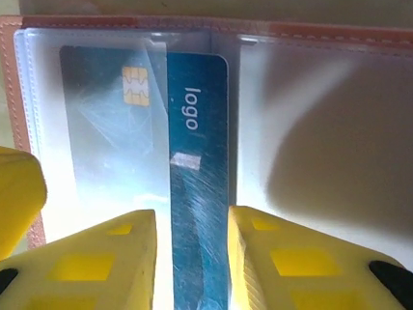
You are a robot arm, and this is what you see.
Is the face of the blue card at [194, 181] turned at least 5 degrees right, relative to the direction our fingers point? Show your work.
Normal (right, down, forward): [-0.33, 0.43, -0.84]
Fingers: [-0.05, -0.59, 0.81]
Result: No.

